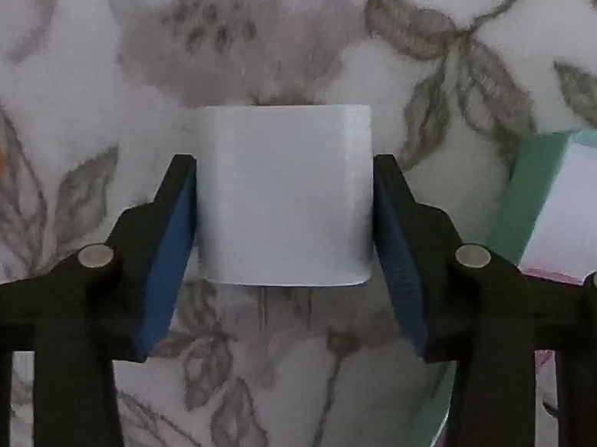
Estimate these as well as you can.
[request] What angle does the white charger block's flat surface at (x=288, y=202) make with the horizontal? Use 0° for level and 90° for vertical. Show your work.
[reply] Normal (right, down, forward): [0.00, 0.24, -0.97]
Up: [-0.08, 0.15, -0.99]
Result: 7°
